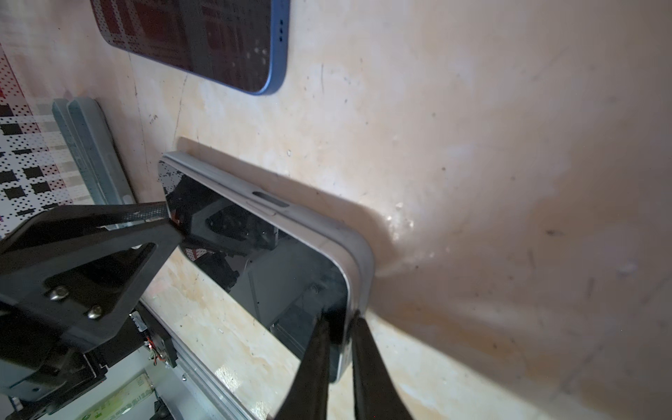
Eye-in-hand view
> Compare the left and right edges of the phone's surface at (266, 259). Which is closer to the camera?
the right edge
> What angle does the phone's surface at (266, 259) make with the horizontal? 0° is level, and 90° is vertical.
2 degrees
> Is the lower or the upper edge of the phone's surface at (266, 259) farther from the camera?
the lower edge
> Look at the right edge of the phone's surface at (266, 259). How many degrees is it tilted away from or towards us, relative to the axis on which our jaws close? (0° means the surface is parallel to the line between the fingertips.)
towards us by 35 degrees
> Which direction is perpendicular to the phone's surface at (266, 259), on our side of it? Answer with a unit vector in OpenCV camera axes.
x=-0.58, y=0.33, z=-0.74
